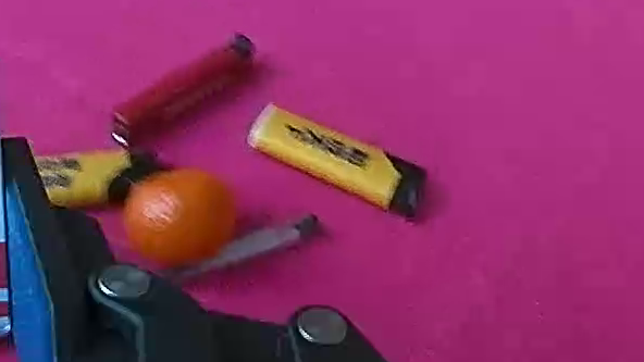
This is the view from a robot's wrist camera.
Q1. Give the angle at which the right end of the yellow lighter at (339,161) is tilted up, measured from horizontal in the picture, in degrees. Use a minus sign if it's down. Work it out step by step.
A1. Ends: right (423,201); left (253,121)
Result: -25

